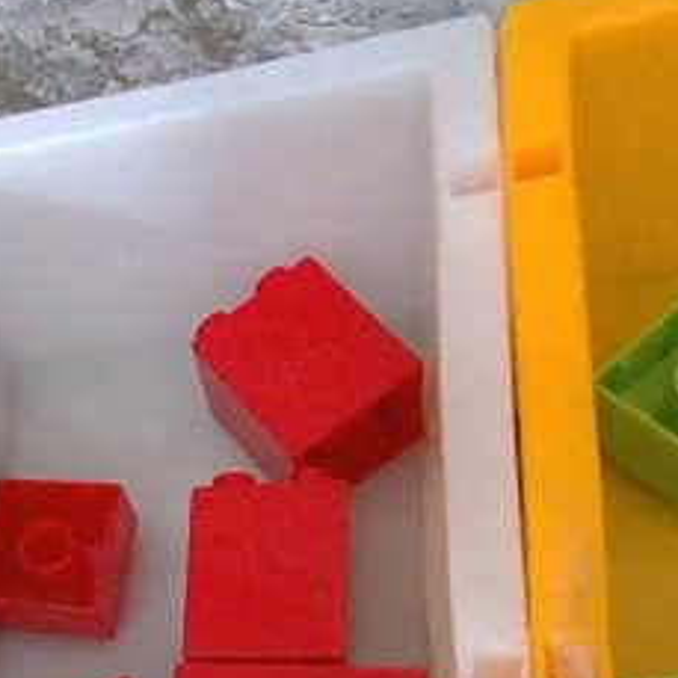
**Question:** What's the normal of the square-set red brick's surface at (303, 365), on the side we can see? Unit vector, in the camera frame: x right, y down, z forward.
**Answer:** x=-0.08, y=-0.52, z=-0.85

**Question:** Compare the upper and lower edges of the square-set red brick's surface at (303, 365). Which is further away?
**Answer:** upper

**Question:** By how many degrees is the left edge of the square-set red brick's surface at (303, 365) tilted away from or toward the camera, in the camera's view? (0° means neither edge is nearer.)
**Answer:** 7 degrees away

